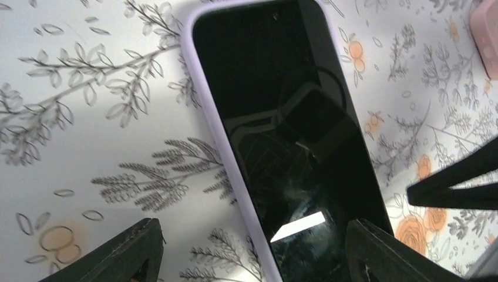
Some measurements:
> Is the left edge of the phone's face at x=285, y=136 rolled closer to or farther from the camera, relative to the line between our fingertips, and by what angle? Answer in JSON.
{"direction": "closer", "degrees": 29}
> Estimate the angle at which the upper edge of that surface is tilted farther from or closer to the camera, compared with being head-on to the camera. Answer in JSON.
{"direction": "farther", "degrees": 4}
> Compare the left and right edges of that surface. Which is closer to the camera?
the left edge
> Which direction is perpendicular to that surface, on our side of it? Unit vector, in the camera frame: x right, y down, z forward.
[0.45, -0.04, -0.89]
